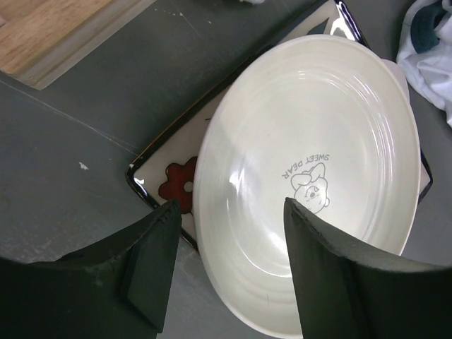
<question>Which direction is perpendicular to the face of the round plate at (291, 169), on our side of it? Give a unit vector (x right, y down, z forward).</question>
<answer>[0.39, 0.15, -0.91]</answer>
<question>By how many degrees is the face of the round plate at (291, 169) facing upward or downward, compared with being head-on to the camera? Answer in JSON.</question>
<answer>{"direction": "down", "degrees": 11}</answer>
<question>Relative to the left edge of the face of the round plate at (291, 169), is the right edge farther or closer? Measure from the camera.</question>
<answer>farther</answer>
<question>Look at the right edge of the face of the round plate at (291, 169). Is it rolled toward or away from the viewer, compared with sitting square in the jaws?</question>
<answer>away</answer>
